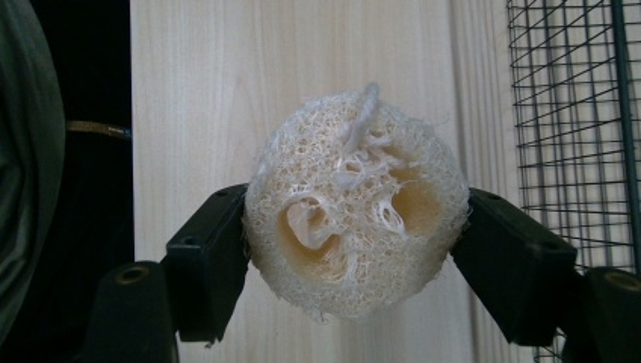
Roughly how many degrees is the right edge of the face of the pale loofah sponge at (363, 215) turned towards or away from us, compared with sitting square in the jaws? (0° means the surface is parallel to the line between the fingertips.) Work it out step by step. Normal (right, down, forward): x=0.04, y=0.15, z=-0.99
Line between the fingertips: x=1.00, y=0.01, z=0.01
Result: 2° away
